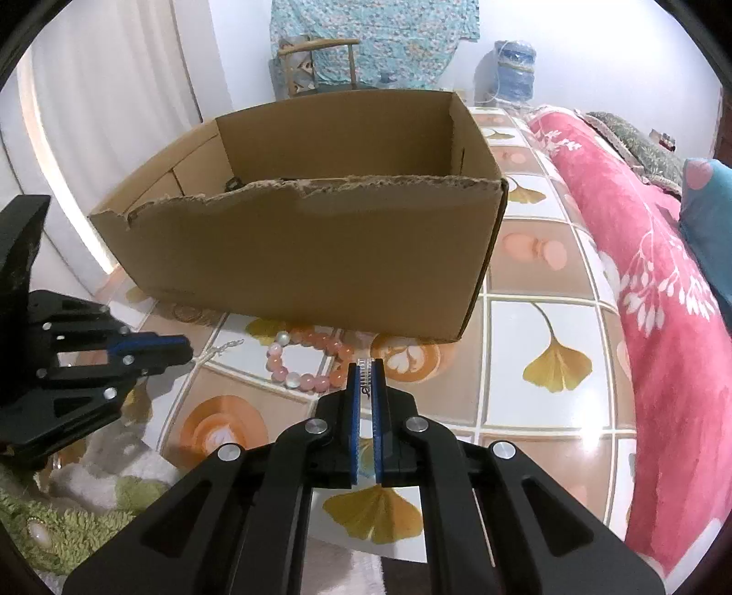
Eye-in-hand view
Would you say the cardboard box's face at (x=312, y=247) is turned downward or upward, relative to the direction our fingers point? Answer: down
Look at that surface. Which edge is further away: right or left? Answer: left
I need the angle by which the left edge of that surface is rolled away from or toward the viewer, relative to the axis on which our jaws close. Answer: 11 degrees away
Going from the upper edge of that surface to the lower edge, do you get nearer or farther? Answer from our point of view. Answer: farther
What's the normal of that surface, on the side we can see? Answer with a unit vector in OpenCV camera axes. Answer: [-0.18, 0.79, -0.59]
